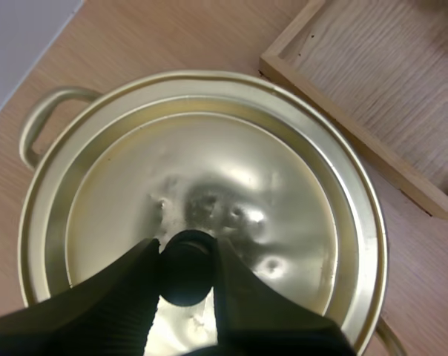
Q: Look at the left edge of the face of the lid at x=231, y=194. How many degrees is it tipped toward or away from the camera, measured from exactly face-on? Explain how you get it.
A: Normal (right, down, forward): [-0.06, 0.01, -1.00]
Result: Away by 2 degrees.
